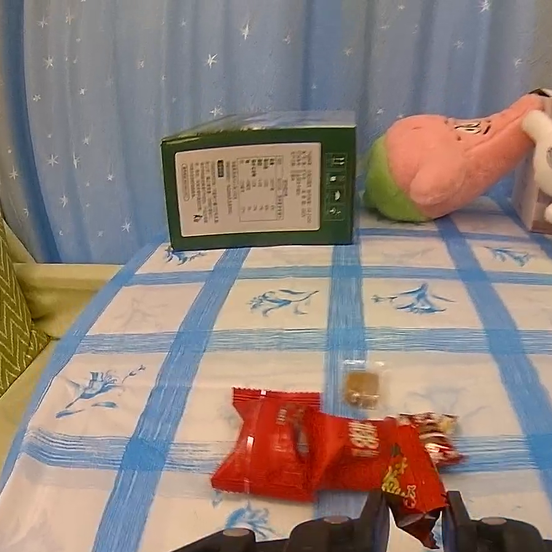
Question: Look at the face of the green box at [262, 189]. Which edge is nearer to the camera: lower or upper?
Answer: the upper edge

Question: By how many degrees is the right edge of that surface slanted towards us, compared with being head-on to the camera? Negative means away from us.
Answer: 10

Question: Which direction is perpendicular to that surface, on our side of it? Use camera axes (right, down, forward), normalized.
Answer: [-0.14, 0.38, -0.92]

